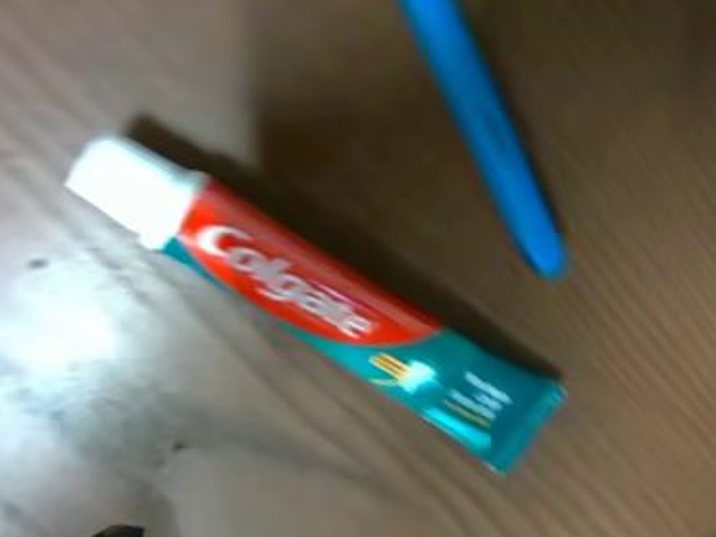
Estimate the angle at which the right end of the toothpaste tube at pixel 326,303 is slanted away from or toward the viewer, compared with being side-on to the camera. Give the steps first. Ends: right 537,439; left 86,149
Axis, left to right (right, down, forward): x=0.79, y=0.54, z=0.29
Result: 19° away from the viewer
